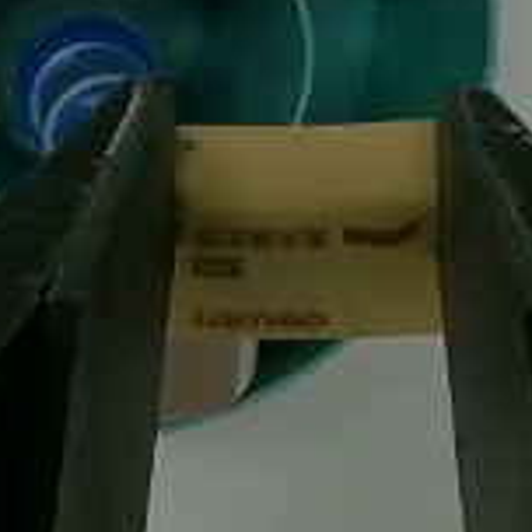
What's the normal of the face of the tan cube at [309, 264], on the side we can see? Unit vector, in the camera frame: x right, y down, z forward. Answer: [-0.02, 0.43, -0.90]
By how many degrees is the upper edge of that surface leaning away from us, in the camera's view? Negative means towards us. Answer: -25
